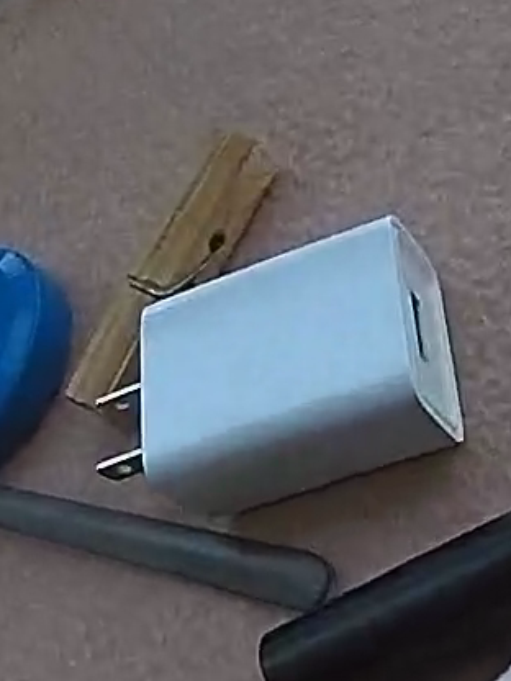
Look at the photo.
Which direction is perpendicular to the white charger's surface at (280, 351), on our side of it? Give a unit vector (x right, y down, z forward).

[-0.48, -0.40, -0.78]

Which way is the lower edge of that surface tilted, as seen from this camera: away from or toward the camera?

toward

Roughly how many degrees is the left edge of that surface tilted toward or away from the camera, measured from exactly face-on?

30 degrees away

